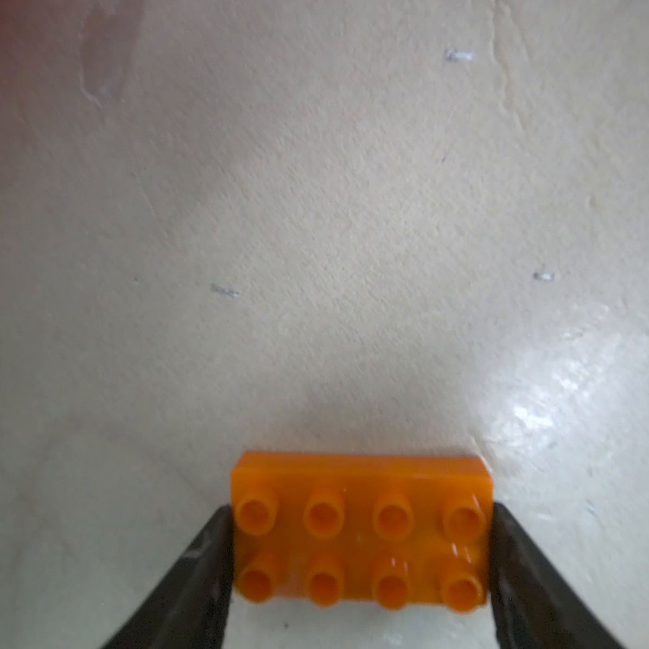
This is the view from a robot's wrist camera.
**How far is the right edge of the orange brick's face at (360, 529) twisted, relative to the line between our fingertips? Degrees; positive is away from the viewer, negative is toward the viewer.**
-2

